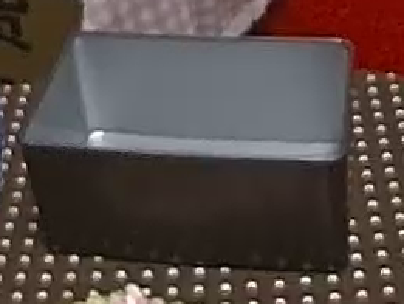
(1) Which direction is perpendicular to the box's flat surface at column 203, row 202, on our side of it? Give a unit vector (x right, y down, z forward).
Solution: (-0.17, 0.62, -0.77)
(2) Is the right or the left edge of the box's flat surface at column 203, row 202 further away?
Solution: Left.
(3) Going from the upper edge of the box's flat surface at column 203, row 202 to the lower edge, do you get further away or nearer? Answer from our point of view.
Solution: Further away.
